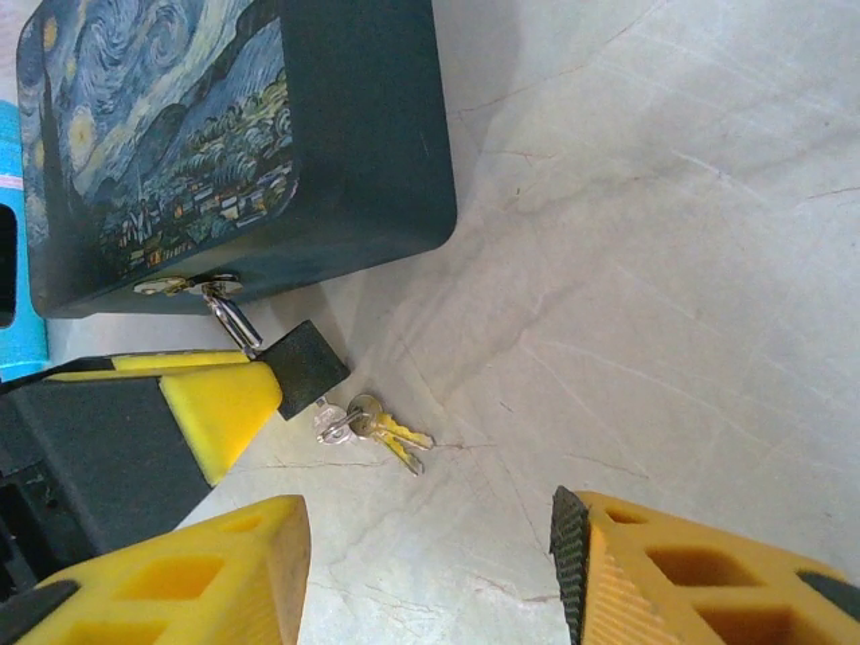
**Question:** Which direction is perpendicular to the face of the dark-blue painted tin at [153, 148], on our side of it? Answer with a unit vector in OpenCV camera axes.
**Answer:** [-0.57, -0.01, -0.82]

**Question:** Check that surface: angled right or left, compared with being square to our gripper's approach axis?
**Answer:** Left.

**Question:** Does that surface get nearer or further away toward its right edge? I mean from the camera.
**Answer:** Nearer.

